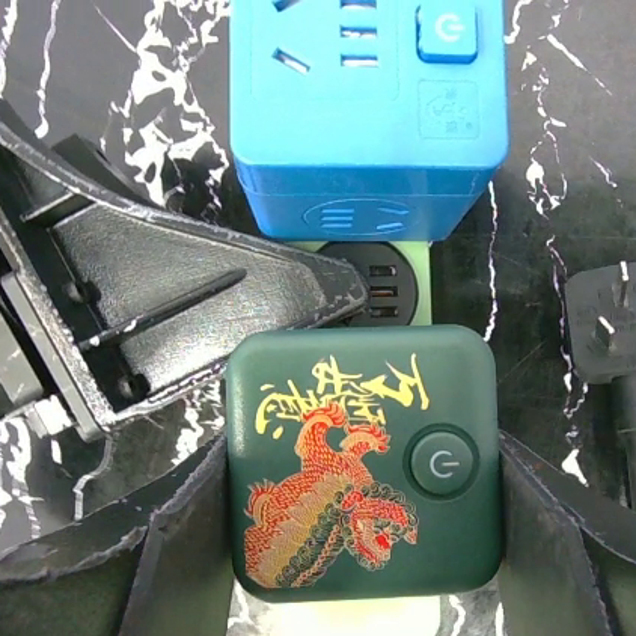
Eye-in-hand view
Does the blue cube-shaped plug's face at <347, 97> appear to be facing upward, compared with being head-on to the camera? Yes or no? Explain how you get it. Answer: Normal (right, down, forward): (-0.17, -0.08, -0.98)
Result: yes
